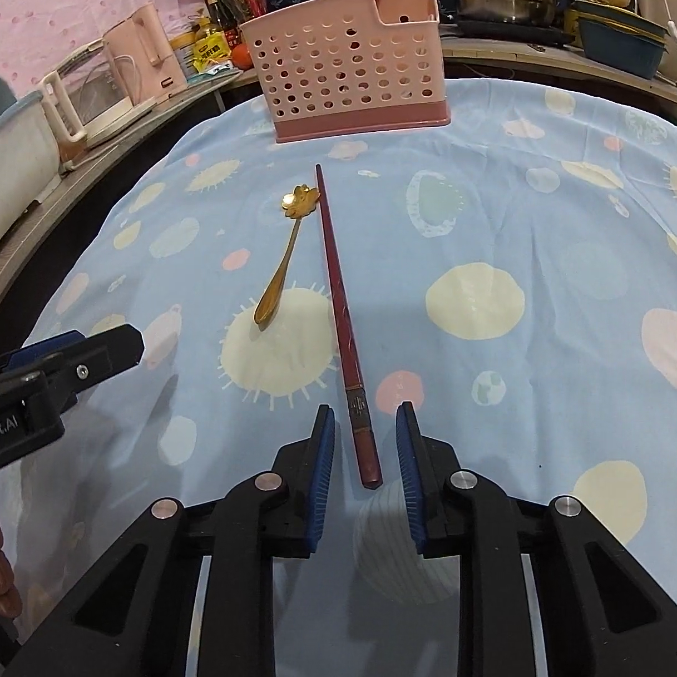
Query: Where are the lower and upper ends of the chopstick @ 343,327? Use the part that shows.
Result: 373,489 and 317,164
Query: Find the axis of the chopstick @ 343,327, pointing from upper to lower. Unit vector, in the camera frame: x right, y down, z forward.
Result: x=0.12, y=0.79, z=-0.60
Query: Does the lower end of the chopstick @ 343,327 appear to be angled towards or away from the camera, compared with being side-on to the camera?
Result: towards the camera
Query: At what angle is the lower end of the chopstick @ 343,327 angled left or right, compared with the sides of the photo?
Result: 10° right
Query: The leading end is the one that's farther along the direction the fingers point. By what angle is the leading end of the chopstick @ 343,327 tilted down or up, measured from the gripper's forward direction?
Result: 38° up
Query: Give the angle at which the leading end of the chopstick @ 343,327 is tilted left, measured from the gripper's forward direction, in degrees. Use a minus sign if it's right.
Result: 13
